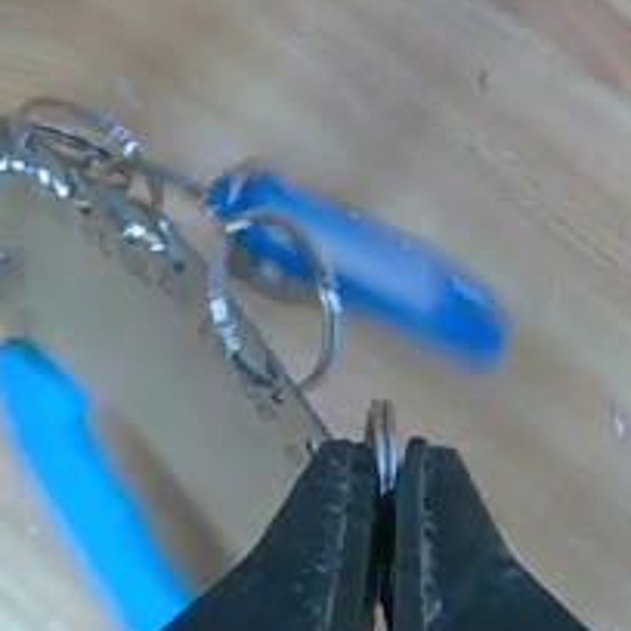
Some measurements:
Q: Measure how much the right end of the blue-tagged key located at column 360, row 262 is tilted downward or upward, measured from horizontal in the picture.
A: 28° downward
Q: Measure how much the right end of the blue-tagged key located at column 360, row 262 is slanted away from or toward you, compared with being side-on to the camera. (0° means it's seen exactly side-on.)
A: 8° toward me
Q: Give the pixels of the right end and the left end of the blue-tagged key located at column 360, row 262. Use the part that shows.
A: column 508, row 340 and column 211, row 182
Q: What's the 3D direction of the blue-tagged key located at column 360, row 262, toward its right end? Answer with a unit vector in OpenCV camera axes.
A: (0.87, 0.47, -0.14)
